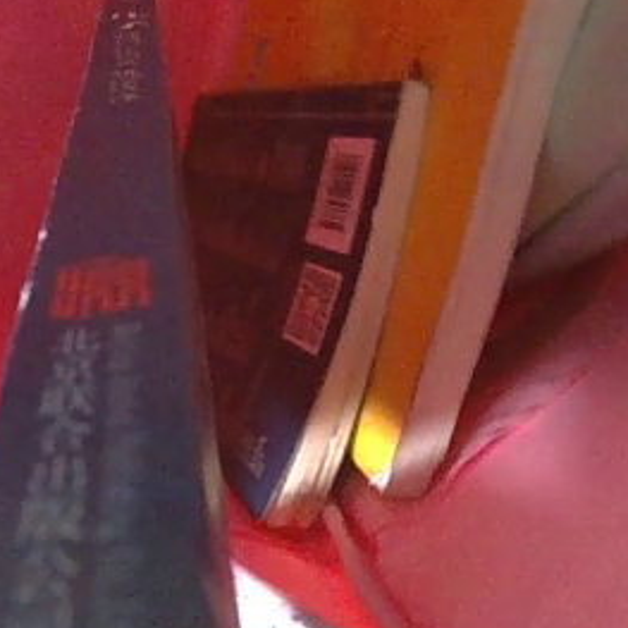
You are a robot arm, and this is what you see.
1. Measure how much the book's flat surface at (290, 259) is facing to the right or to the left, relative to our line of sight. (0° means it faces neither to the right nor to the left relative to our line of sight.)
To the left by 63 degrees
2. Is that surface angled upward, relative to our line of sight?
Yes
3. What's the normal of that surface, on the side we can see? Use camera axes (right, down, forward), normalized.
x=-0.86, y=-0.16, z=-0.48
